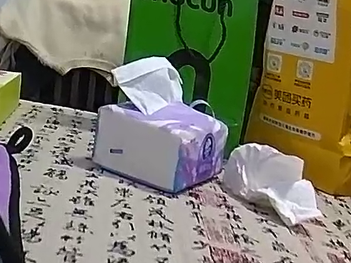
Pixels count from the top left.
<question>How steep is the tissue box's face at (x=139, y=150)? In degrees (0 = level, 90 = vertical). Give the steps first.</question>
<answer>Normal (right, down, forward): [-0.41, 0.06, -0.91]
Up: [0.20, -0.96, -0.17]
Result: 89°.</answer>
